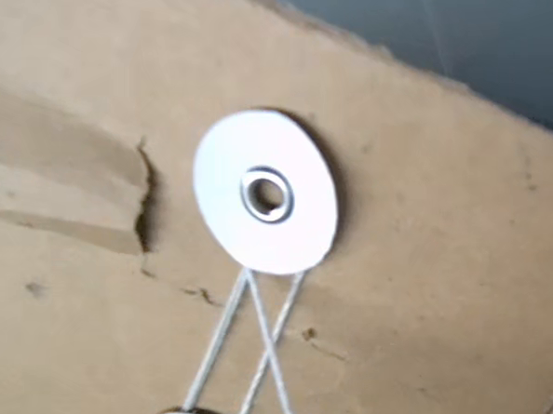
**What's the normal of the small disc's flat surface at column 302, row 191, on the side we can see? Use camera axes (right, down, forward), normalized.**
(-0.32, 0.41, -0.85)

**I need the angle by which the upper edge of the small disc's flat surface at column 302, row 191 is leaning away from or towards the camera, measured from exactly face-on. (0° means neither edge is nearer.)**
24° towards the camera

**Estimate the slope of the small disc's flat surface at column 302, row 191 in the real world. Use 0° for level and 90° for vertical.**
56°

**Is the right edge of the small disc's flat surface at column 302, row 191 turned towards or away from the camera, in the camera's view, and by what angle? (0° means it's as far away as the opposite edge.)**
18° towards the camera

